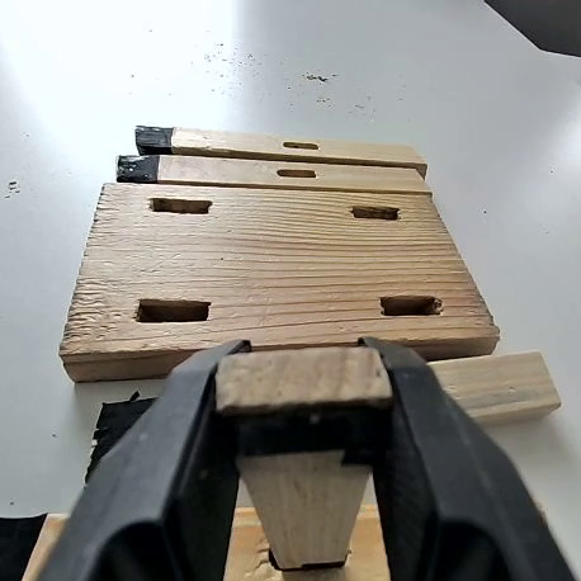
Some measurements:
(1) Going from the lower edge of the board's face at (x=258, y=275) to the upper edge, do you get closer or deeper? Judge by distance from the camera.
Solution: deeper
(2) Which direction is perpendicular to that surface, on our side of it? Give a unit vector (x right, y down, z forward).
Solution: [0.09, -0.65, -0.76]
